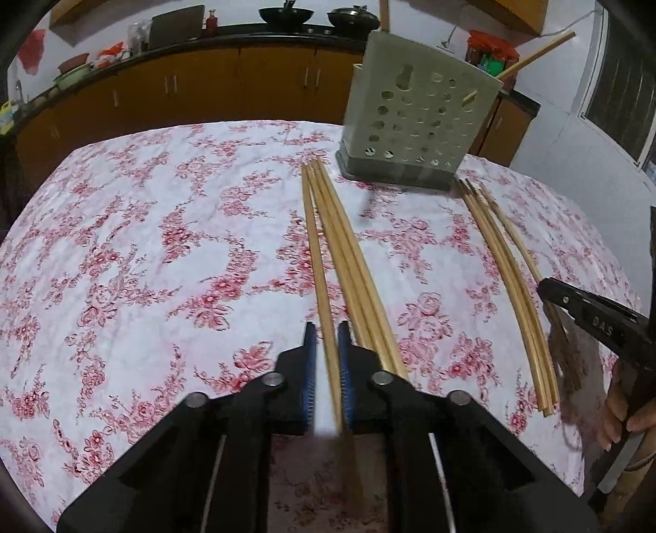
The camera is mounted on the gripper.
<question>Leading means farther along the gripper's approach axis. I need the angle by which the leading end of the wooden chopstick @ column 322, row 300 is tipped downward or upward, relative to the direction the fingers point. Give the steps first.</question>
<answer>Ends: upper column 303, row 165; lower column 344, row 433
Axis, lower to upper (right, down, forward): [-0.14, -0.79, 0.60]
Fingers: [-0.01, -0.27, 0.96]
Result: 37 degrees upward</answer>
